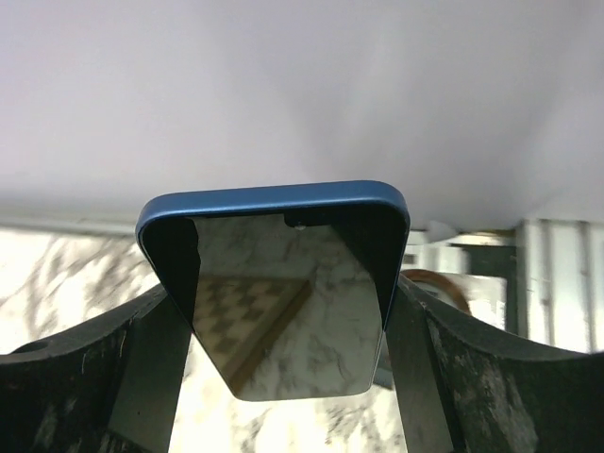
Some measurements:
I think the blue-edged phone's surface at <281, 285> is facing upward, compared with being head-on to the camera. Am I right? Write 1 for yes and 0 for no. 0
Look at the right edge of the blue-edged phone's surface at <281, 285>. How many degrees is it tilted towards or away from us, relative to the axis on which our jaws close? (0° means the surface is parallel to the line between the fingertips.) away by 2°
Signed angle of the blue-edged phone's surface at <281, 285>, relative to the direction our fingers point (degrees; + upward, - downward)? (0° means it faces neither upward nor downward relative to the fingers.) 4
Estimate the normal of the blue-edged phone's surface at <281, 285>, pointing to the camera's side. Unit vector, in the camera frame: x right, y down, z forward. (0.04, 0.71, -0.70)
